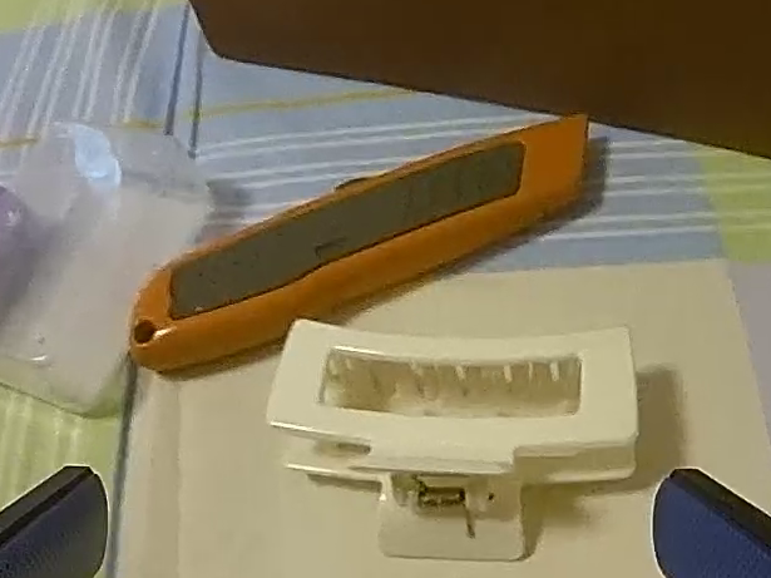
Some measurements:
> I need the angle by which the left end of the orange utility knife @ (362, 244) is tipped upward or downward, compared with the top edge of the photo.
23 degrees down
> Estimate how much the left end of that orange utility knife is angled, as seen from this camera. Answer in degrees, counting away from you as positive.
-5
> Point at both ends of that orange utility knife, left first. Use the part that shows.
(126, 345) and (598, 143)
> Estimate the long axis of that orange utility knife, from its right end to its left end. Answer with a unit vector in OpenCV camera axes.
[-0.91, 0.40, -0.08]
